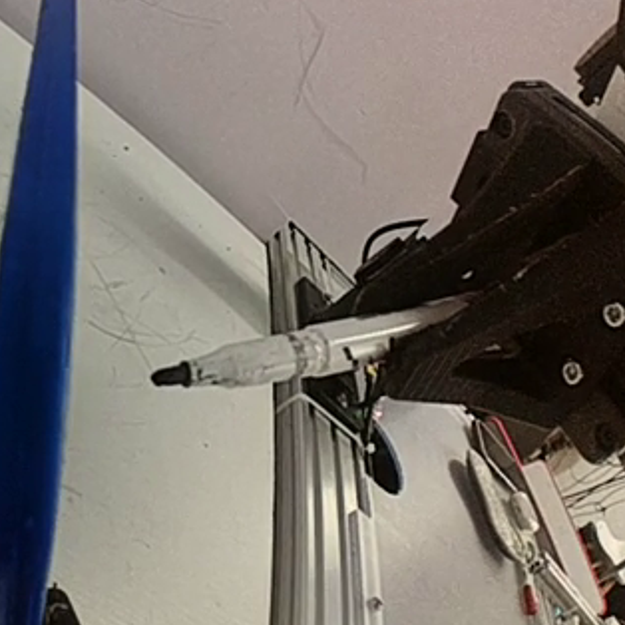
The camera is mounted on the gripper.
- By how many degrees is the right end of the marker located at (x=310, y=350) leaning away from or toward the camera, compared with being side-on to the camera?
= 35° away.
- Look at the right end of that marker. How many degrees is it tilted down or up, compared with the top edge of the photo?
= 14° up.
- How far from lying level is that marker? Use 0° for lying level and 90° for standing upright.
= 33°.
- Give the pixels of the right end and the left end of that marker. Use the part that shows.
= (x=466, y=310) and (x=153, y=385)
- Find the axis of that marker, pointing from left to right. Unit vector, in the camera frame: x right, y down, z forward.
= x=0.82, y=-0.17, z=0.55
